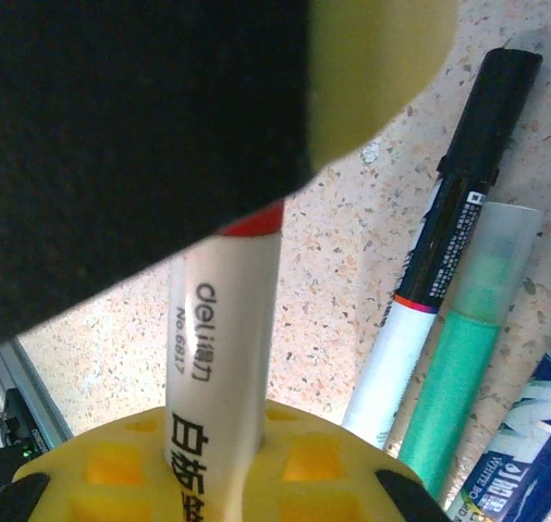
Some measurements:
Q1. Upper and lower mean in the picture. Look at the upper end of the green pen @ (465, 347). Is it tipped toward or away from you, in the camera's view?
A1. toward me

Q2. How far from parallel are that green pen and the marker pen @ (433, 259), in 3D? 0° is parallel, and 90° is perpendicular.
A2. 4°

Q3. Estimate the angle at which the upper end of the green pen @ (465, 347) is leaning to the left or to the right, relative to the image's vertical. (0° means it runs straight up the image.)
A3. to the right by 20°

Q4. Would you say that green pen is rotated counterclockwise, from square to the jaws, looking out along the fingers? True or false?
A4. false

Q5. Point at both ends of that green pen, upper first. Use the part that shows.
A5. (515, 206) and (414, 486)

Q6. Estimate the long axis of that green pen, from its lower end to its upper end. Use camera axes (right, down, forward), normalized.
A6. x=0.23, y=-0.96, z=-0.16

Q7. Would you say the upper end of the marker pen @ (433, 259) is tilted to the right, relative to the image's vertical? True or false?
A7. true

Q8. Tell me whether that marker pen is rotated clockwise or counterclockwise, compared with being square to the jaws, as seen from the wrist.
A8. clockwise

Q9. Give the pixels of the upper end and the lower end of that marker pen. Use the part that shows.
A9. (518, 49) and (360, 437)

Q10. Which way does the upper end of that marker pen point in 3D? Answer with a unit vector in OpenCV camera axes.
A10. x=0.28, y=-0.94, z=-0.21

